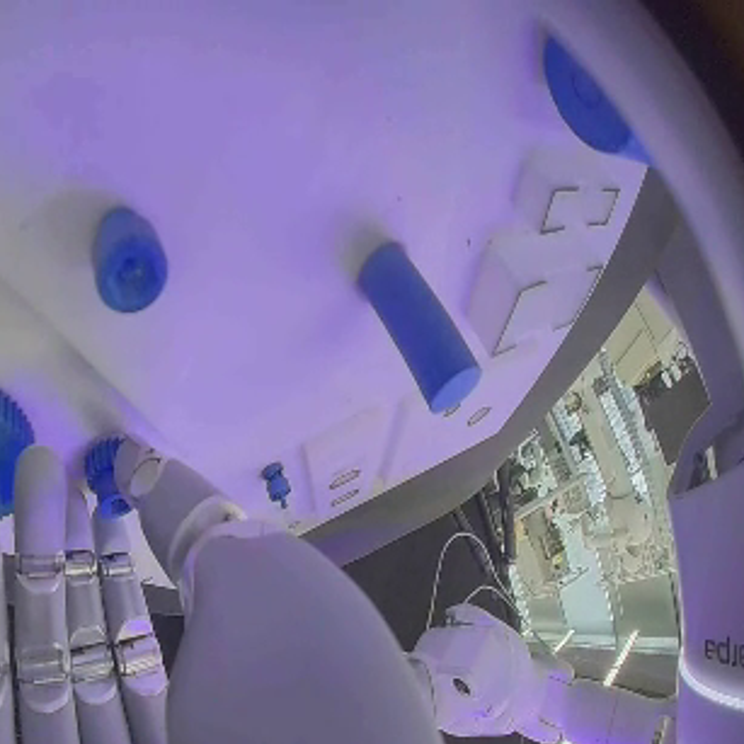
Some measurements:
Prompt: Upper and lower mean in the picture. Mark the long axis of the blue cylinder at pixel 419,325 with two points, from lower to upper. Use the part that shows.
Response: 461,401 and 371,254

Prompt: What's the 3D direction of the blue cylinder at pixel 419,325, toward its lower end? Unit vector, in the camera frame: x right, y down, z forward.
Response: (0.49, 0.76, -0.42)

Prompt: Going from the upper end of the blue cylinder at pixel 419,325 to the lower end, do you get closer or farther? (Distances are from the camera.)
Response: Closer

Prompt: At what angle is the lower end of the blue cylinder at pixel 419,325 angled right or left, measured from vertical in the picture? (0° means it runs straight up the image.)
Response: 31 deg right

